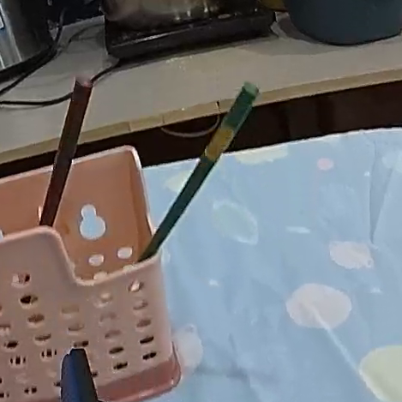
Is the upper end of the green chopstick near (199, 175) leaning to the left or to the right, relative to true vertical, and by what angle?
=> to the right by 33°
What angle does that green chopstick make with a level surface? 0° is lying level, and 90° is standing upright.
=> 55°
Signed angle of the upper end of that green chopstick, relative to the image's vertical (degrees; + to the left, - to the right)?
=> -33
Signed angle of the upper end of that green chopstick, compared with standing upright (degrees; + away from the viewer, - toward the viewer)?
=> -14
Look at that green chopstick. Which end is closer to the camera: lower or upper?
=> the upper end
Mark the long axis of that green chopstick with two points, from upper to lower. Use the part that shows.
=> (254, 85) and (141, 263)
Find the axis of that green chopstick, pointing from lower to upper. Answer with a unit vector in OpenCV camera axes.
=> x=0.45, y=-0.64, z=-0.62
